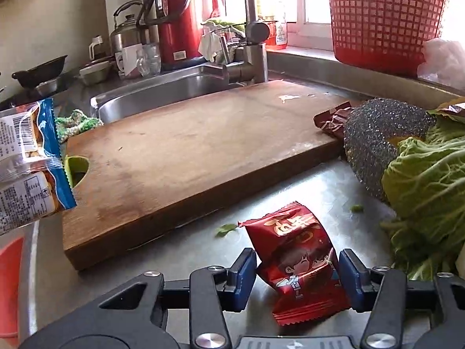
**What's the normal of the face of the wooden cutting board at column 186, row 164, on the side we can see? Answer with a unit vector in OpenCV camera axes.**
x=-0.11, y=-0.86, z=-0.49

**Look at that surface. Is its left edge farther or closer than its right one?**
Farther

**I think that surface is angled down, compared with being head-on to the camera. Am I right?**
No

